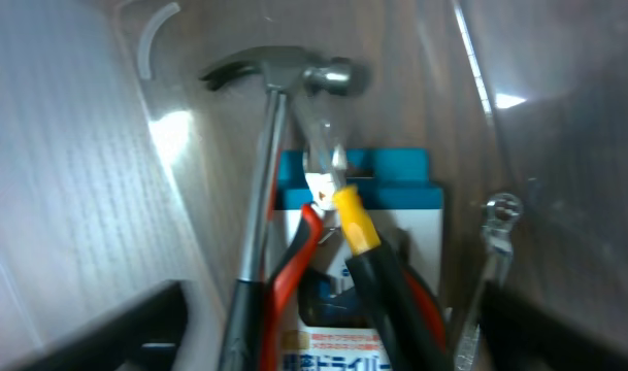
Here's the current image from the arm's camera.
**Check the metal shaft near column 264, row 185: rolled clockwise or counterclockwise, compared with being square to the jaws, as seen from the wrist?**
Clockwise.

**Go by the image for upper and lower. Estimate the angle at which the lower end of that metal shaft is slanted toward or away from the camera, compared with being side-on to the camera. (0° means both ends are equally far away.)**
Toward the camera by 9 degrees.

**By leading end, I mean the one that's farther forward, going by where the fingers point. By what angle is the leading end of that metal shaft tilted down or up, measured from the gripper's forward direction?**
Up by 55 degrees.

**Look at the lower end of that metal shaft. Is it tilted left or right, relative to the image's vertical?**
Left.

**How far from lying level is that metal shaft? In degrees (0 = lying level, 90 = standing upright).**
16 degrees.

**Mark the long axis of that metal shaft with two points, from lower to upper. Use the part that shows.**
column 247, row 281 and column 280, row 92

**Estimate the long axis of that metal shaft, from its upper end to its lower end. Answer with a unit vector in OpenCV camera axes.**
x=-0.14, y=0.98, z=-0.16

